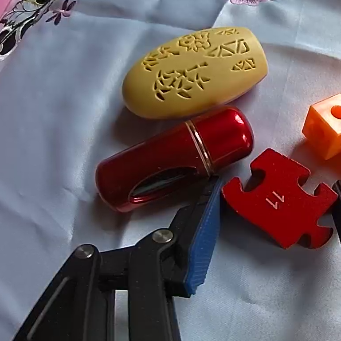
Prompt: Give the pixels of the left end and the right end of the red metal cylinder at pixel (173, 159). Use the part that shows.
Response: (99, 195) and (249, 123)

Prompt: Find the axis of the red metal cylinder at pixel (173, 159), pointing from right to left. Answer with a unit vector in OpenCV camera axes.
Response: (-0.89, 0.43, 0.11)

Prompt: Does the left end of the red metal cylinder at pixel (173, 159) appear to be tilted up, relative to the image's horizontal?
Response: Nope

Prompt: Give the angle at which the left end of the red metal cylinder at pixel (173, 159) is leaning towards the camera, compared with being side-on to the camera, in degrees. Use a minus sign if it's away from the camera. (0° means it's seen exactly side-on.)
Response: -5

